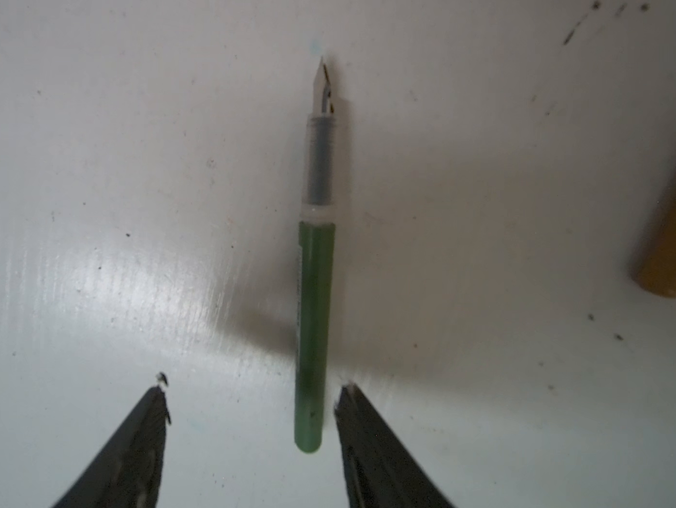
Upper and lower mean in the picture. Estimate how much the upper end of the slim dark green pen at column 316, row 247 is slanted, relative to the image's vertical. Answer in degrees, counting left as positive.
-3
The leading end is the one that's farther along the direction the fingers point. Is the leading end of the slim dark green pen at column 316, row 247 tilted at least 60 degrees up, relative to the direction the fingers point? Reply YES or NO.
YES
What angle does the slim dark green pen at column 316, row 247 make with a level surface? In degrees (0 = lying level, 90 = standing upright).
4 degrees
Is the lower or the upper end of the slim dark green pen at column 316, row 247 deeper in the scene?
lower
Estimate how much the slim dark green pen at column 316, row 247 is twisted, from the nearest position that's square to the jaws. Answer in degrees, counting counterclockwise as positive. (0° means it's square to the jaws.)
-2
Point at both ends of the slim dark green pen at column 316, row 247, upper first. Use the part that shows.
column 325, row 57 and column 307, row 453
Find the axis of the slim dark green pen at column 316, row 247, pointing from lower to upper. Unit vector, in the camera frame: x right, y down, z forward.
(0.06, -0.98, -0.20)
